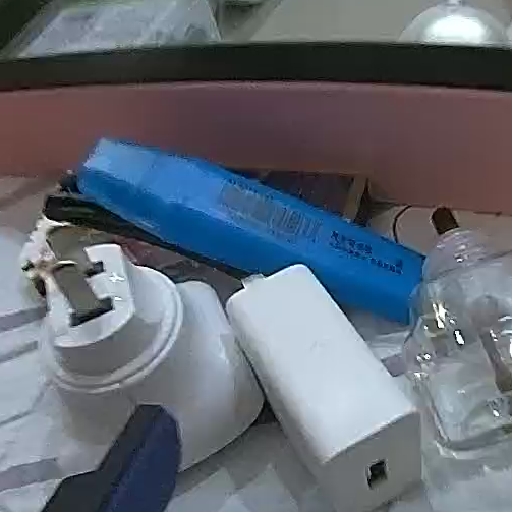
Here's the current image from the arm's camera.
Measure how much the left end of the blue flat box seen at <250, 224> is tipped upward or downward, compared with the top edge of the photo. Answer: Up by 20°
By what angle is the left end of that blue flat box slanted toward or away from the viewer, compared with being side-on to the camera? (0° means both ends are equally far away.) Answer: Away by 4°
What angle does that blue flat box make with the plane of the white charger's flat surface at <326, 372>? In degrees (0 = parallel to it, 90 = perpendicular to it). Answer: 26°
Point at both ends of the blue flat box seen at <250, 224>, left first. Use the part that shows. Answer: <80, 163> and <421, 286>
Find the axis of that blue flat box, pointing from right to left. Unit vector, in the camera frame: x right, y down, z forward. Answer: [-0.94, -0.34, 0.04]
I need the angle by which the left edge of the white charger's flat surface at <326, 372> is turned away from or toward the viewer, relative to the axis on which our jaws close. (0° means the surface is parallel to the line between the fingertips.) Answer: Away by 9°
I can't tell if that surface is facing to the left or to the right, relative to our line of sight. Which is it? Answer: Left
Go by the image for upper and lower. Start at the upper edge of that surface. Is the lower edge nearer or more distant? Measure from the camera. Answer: Nearer
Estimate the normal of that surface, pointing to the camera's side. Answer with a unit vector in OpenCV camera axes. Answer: [-0.28, -0.64, -0.72]
